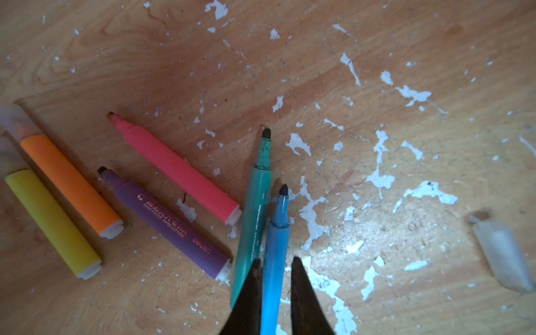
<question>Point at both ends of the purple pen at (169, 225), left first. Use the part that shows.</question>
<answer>(99, 168) and (229, 273)</answer>
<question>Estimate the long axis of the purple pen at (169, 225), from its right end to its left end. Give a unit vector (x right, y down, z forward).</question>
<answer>[-0.82, -0.56, 0.09]</answer>
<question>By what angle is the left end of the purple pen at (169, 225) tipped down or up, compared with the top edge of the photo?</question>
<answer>39 degrees up</answer>
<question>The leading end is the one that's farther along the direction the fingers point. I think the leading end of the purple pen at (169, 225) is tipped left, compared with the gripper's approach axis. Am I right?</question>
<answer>yes</answer>
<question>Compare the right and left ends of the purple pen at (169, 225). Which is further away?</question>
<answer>left</answer>
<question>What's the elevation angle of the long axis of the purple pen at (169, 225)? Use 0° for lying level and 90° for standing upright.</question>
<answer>1 degree</answer>
